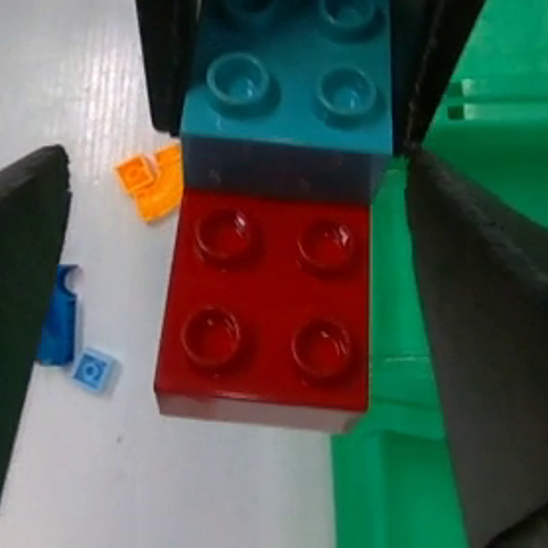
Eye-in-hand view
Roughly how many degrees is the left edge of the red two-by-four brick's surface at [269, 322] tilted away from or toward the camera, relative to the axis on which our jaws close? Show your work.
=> Normal (right, down, forward): [0.06, -0.27, -0.96]
Line between the fingertips: [1.00, 0.00, 0.00]
Result: toward by 3 deg
